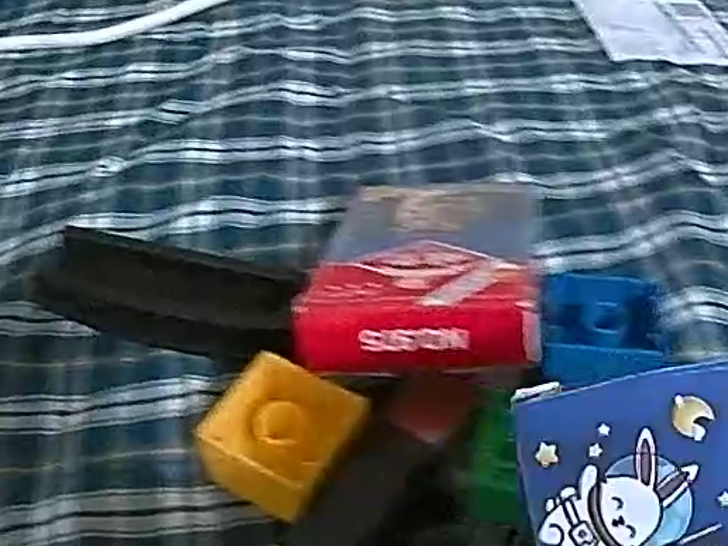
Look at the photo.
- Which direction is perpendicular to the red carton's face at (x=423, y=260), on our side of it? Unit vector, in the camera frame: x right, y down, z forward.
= (-0.10, -0.90, -0.43)
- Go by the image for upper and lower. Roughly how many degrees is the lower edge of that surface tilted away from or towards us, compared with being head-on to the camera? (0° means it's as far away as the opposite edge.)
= Towards us by 65°.
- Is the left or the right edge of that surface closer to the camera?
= The right edge.
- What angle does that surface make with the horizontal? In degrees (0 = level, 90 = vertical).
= 16°.
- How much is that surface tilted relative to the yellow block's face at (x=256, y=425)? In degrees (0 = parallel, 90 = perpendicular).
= 24°.
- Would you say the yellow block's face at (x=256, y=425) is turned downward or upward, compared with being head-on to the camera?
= Upward.
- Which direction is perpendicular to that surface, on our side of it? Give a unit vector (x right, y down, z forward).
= (-0.01, -0.65, -0.76)
